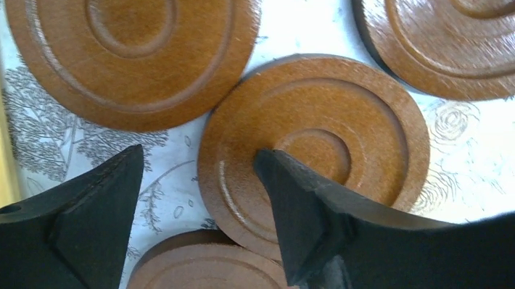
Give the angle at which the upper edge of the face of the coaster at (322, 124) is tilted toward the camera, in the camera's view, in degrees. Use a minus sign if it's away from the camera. 21
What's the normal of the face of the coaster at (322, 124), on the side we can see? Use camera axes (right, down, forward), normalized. [0.05, 0.41, -0.91]
